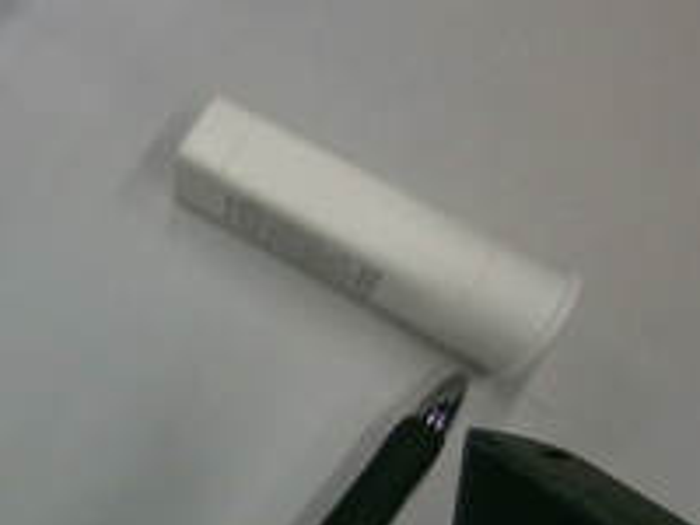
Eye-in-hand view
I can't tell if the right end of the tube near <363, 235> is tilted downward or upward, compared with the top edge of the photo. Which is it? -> downward
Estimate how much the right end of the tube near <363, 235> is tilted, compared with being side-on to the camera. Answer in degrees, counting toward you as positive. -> 0
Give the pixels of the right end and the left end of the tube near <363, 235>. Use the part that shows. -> <548, 350> and <189, 128>
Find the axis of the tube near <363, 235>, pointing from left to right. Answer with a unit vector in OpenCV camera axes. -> x=0.84, y=0.55, z=0.01
